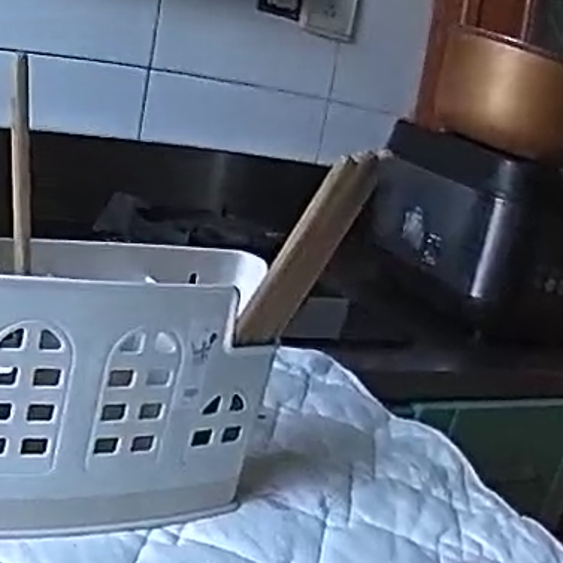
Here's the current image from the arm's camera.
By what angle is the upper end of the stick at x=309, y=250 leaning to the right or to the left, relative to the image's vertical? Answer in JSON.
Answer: {"direction": "right", "degrees": 32}
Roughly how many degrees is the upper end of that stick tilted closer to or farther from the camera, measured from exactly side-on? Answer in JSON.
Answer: {"direction": "closer", "degrees": 32}
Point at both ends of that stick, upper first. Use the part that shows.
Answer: x=369, y=149 and x=246, y=350
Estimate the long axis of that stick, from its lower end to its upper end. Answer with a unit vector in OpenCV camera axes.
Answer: (0.44, -0.70, -0.57)
